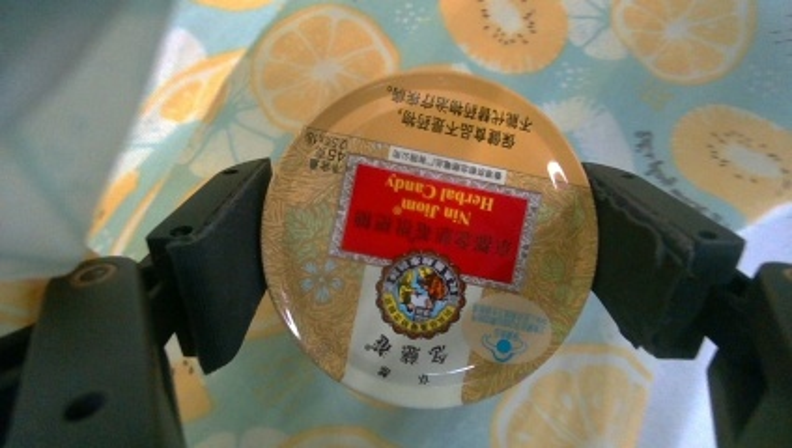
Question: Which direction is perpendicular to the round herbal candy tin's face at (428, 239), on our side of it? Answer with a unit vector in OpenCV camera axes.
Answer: x=0.06, y=0.00, z=-1.00

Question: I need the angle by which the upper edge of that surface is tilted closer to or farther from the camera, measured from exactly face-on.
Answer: 2 degrees closer

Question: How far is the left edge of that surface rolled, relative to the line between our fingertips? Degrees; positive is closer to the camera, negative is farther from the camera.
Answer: 3

